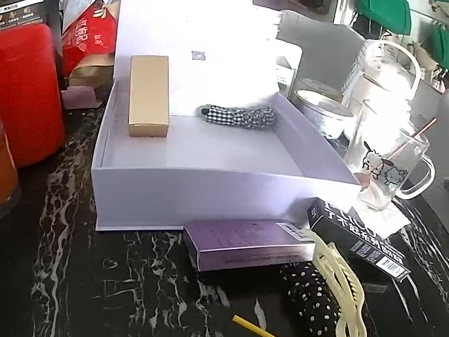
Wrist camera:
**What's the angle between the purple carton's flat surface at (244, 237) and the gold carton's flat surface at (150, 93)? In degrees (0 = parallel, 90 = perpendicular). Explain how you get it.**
Normal (right, down, forward): x=0.06, y=-0.98, z=-0.21
Other normal: x=0.24, y=-0.25, z=-0.94
Result: 63°

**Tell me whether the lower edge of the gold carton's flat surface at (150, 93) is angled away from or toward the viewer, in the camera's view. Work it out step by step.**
Normal (right, down, forward): x=0.24, y=-0.25, z=-0.94
Result: toward

